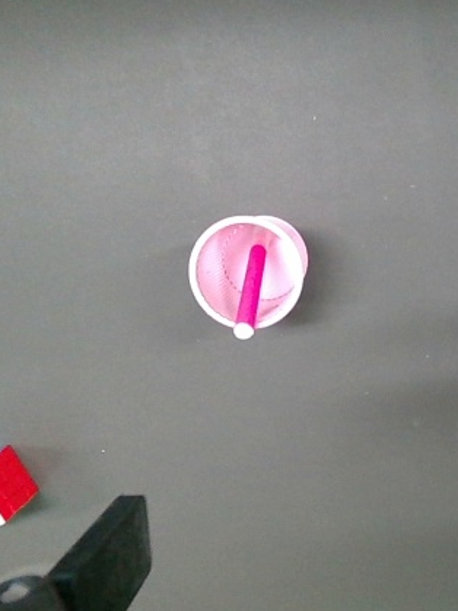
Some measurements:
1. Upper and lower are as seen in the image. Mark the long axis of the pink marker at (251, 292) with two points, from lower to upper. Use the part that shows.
(243, 339) and (259, 245)
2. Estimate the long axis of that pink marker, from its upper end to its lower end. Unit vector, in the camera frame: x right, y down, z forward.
x=-0.14, y=0.72, z=-0.68
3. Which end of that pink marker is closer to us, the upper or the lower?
lower
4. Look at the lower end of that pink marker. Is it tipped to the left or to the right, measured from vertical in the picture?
left
